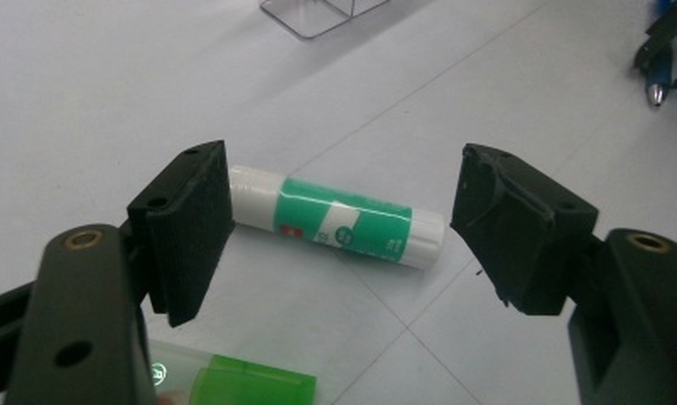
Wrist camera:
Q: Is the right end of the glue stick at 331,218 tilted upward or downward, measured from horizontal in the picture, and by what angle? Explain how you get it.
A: Ends: right 440,246; left 224,191
Result: 14 degrees downward.
